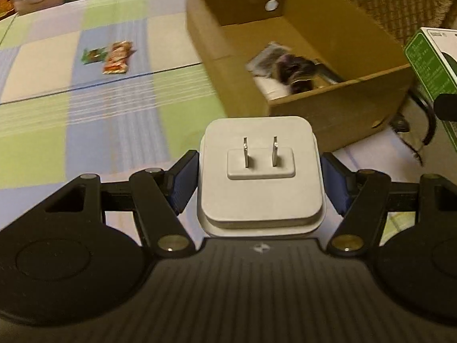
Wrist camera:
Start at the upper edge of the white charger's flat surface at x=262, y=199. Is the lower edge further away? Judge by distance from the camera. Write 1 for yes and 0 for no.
0
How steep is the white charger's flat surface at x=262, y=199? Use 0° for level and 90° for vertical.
9°
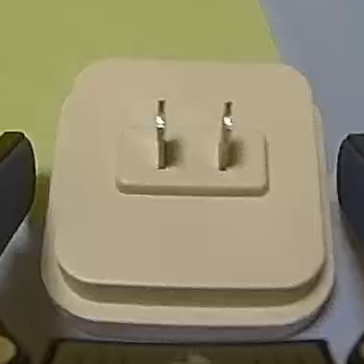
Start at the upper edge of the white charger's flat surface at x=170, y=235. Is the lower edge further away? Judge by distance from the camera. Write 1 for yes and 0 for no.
0
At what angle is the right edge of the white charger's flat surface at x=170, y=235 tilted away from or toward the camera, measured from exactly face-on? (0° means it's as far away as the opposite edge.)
2° toward the camera
